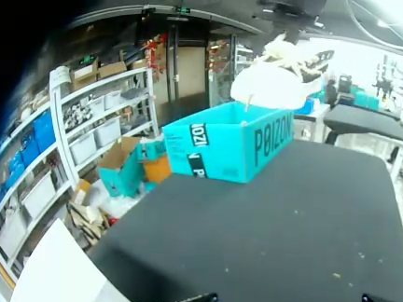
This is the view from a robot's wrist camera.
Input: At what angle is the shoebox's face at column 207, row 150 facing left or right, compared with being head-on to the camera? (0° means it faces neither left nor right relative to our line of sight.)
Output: 39 degrees left
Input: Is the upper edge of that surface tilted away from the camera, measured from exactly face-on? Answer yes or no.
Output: no
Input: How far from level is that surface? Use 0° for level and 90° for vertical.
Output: 90 degrees
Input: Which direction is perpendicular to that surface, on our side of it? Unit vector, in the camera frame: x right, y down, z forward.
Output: (-0.60, 0.37, -0.71)
